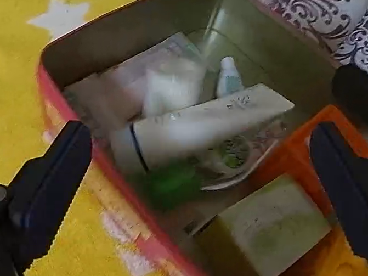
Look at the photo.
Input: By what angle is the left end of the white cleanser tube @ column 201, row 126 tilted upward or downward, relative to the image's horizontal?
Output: downward by 20 degrees
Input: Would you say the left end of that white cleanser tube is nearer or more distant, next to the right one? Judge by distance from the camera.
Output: nearer
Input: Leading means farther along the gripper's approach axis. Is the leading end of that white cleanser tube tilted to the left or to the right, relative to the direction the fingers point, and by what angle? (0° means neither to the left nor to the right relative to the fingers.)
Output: to the right by 63 degrees
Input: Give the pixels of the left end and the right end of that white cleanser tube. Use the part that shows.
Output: column 114, row 157 and column 288, row 92
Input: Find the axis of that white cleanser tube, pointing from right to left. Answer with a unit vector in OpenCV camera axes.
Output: x=-0.90, y=0.34, z=-0.28
